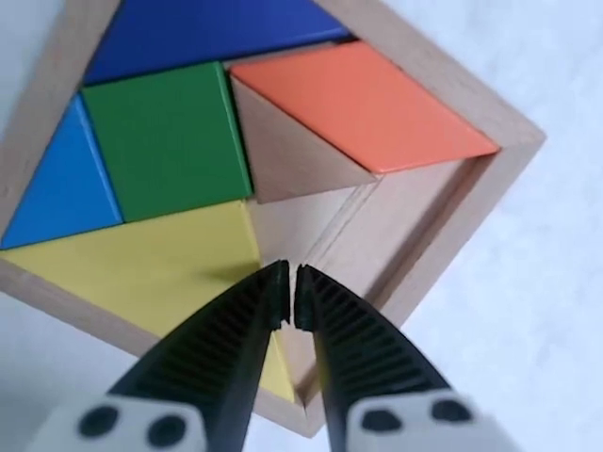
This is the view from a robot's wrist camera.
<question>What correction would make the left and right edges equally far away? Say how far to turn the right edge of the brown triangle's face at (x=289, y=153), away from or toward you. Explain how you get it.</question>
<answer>Normal (right, down, forward): (0.05, 0.31, -0.95)
Result: turn it toward me by 1 degree</answer>
